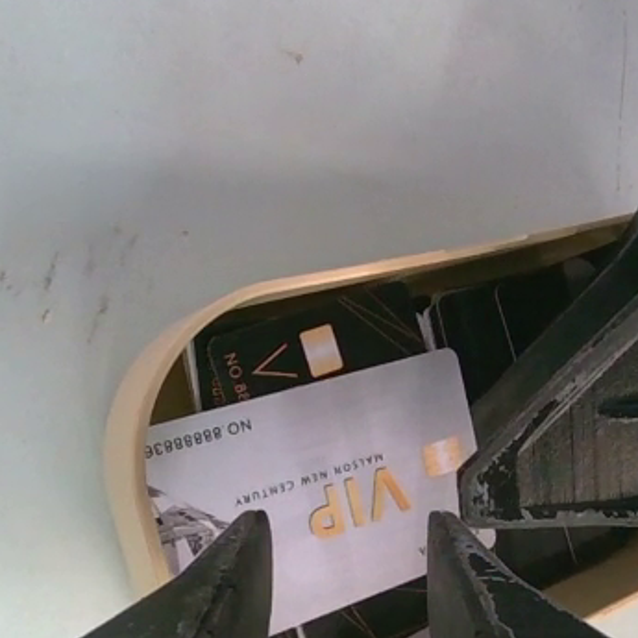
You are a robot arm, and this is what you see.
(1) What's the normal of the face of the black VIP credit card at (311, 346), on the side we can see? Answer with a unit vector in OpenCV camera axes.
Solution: (0.37, -0.05, -0.93)
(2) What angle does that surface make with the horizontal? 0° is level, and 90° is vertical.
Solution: 6°.
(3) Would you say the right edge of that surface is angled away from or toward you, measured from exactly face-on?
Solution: Away.
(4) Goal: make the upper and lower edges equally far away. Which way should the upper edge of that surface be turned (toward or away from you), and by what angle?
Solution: Turn it 1° toward me.
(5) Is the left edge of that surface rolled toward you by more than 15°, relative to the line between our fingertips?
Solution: Yes.
